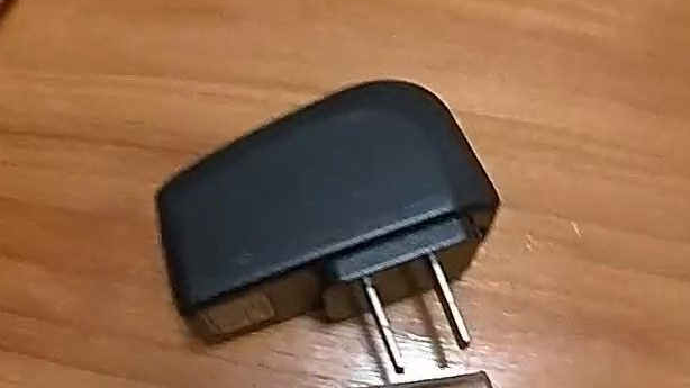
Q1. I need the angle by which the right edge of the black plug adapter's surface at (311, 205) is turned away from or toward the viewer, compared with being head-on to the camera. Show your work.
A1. Normal (right, down, forward): x=-0.07, y=-0.44, z=-0.89
Result: Toward by 7 degrees.

